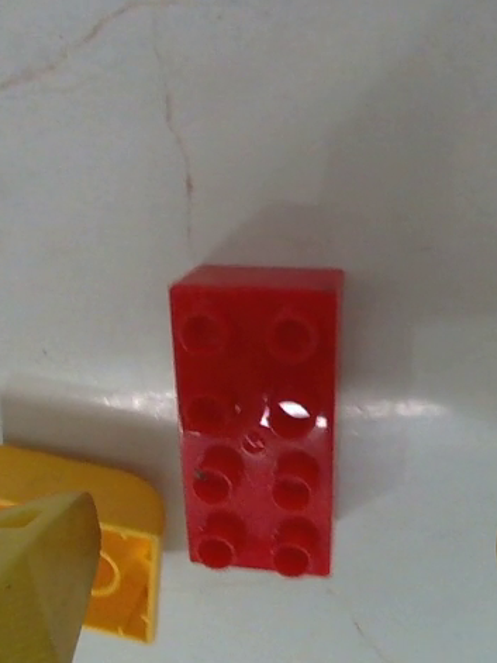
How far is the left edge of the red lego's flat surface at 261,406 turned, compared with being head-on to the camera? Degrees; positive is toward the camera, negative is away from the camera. -15
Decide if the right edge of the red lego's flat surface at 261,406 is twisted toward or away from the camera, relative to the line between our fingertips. Toward.
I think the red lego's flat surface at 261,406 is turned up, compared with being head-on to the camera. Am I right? No.
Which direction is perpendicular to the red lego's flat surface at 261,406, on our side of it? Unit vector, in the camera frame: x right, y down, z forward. x=-0.26, y=0.32, z=-0.91
